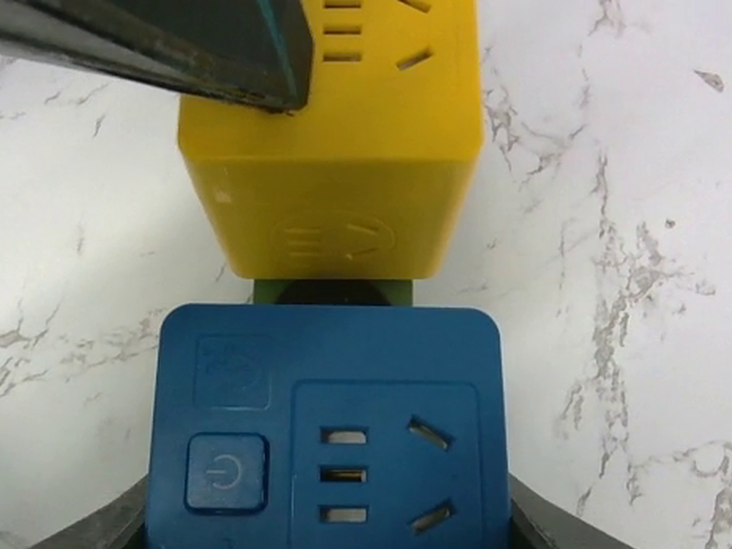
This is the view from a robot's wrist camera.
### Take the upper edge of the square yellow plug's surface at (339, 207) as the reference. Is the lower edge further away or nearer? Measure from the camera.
Further away.

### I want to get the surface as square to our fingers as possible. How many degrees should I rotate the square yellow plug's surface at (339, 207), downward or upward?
Turn it up by 21 deg.

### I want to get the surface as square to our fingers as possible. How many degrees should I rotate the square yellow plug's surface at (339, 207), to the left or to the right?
Turn it right by 1 deg.

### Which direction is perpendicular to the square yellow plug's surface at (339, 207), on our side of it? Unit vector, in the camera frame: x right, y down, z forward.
(0.01, 0.87, -0.49)

